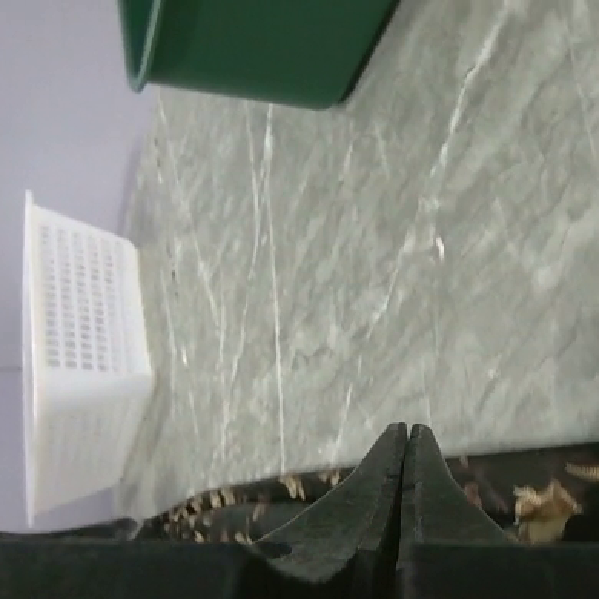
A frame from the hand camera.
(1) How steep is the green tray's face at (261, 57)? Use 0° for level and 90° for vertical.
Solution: 84 degrees.
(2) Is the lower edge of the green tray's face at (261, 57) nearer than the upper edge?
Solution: No.
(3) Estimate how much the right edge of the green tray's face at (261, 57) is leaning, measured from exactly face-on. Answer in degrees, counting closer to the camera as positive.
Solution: -17
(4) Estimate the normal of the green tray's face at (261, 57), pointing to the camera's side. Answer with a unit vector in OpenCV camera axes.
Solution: x=0.28, y=0.83, z=-0.48
